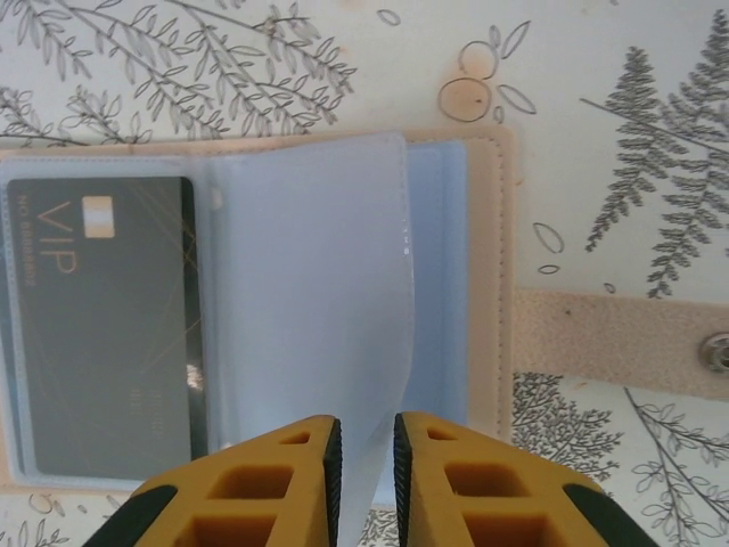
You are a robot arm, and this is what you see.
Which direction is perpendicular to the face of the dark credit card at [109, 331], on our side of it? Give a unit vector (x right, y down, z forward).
x=-0.18, y=0.14, z=-0.97
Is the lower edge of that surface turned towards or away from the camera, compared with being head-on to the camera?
Away from the camera.
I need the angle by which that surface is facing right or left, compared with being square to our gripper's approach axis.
Left by 11°.
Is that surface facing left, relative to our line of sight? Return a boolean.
True
